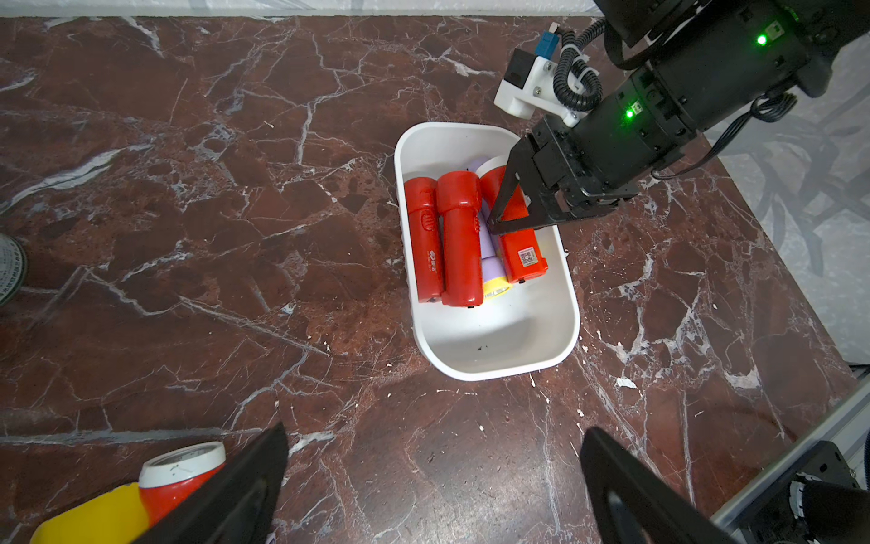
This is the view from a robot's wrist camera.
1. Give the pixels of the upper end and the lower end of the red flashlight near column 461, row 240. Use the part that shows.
column 457, row 171 and column 465, row 307
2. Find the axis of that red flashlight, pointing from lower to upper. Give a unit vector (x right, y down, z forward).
(-0.05, -0.99, 0.11)
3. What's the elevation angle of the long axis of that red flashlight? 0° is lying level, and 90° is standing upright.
11°
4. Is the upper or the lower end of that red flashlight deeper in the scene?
The upper end
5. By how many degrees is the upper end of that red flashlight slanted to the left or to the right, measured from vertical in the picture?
To the left by 3°
